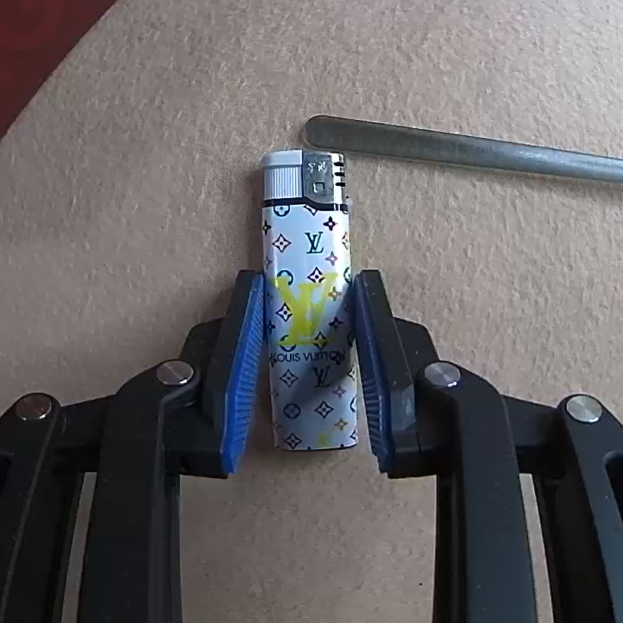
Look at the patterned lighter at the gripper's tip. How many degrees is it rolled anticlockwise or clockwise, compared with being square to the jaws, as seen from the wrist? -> Anticlockwise by 2 deg
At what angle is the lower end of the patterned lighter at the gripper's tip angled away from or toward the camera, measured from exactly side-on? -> Away by 6 deg
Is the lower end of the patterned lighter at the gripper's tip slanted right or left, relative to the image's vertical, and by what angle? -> Right by 2 deg
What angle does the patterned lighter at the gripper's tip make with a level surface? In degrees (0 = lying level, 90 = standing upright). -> 2 deg
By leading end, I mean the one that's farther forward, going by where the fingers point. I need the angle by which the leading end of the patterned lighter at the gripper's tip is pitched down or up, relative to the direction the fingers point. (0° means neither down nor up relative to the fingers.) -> Up by 63 deg
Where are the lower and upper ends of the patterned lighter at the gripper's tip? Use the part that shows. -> column 314, row 449 and column 305, row 149
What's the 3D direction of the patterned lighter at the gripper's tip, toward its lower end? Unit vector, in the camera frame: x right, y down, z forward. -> [0.03, 0.99, 0.11]
